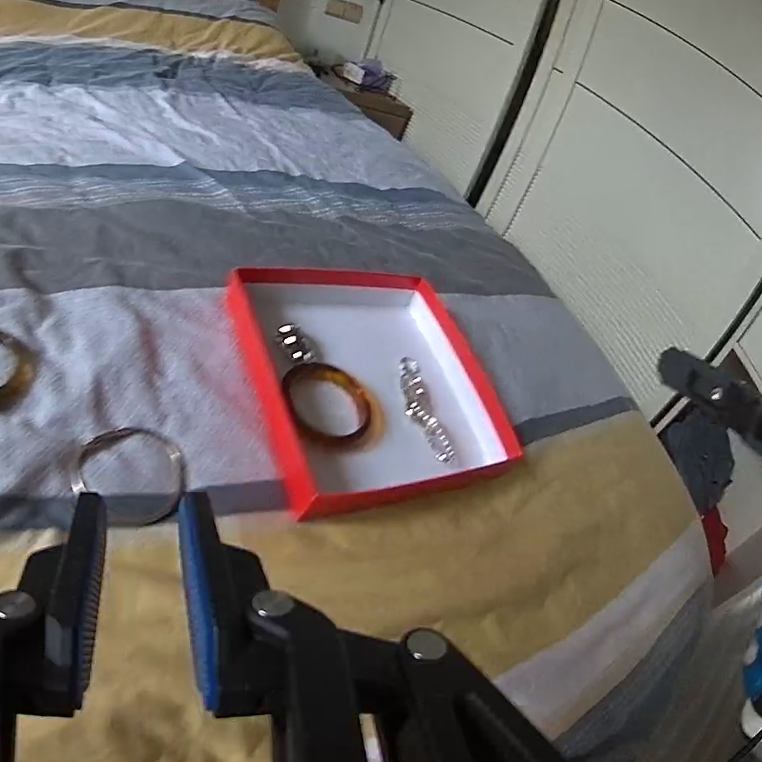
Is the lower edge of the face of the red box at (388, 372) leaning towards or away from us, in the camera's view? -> towards
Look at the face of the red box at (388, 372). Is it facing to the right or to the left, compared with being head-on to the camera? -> right
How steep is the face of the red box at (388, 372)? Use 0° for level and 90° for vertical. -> 3 deg
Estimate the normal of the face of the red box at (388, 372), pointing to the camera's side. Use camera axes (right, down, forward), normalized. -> [0.46, -0.60, -0.65]
